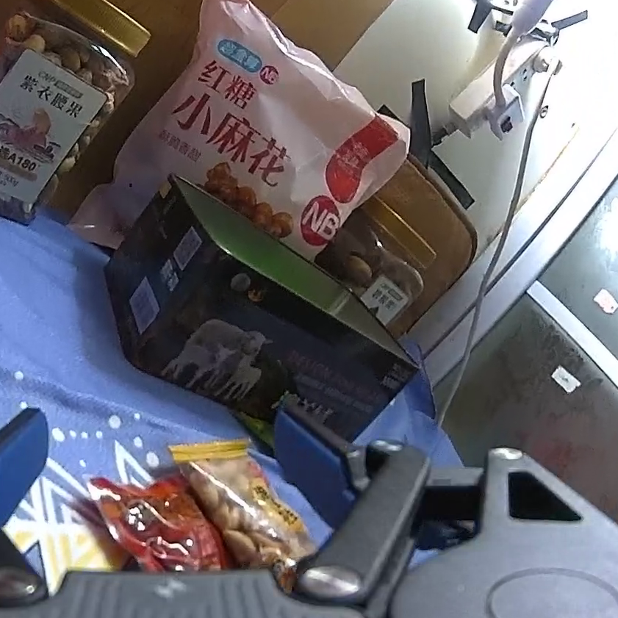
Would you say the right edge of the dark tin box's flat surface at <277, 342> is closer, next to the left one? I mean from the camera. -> no
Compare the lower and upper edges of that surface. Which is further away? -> lower
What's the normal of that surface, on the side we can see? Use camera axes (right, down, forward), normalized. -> [0.42, 0.52, -0.74]
